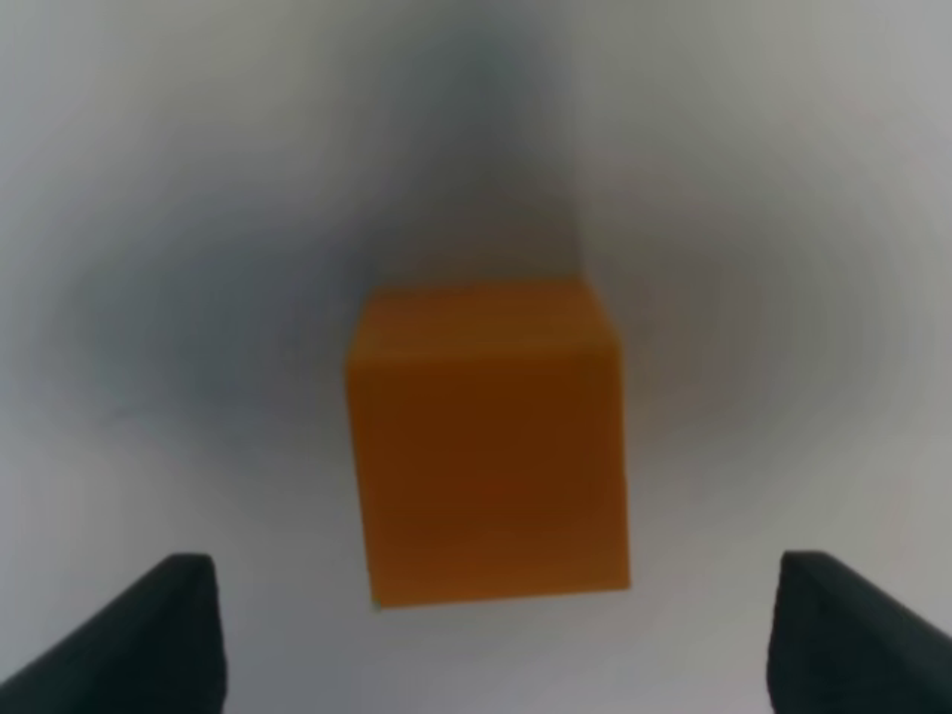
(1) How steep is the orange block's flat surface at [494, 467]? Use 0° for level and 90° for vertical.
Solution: 4 degrees.
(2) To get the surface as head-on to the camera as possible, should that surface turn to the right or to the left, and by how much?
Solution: Turn it to the left by 2 degrees.
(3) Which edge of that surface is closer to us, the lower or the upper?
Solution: The upper edge.
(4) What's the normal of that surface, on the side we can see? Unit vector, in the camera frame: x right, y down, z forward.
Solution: (0.02, 0.26, -0.97)
